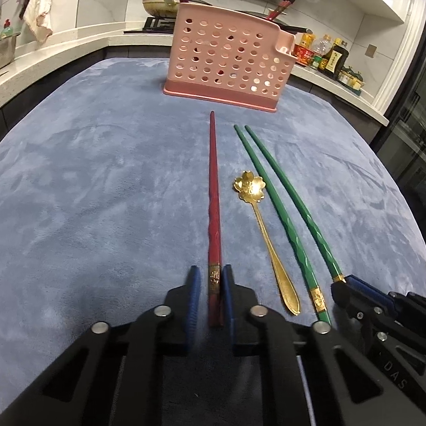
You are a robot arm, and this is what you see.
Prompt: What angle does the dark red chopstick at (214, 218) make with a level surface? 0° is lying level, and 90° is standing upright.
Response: 0°

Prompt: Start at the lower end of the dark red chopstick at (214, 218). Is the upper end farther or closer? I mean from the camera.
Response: farther

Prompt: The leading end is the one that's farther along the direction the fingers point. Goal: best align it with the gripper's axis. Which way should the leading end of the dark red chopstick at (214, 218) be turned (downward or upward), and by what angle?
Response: turn it 40° downward

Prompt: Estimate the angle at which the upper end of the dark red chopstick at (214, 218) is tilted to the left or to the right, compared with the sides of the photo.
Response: 1° to the left

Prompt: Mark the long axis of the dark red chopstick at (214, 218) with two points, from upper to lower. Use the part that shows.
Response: (212, 111) and (215, 326)

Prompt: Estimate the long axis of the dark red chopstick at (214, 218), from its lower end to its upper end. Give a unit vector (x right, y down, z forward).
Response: [-0.01, -0.81, 0.59]

